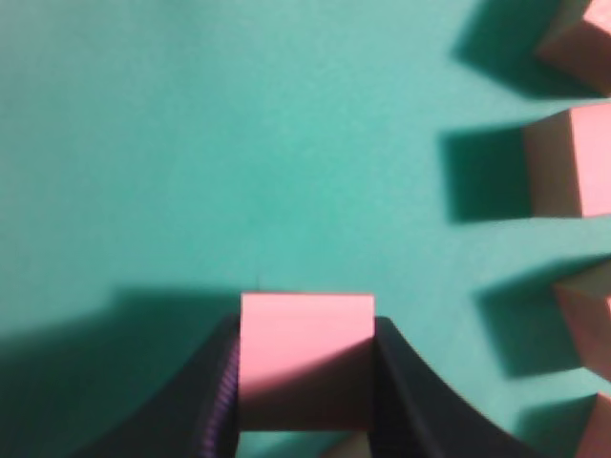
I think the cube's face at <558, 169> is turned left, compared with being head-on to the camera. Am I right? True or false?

True

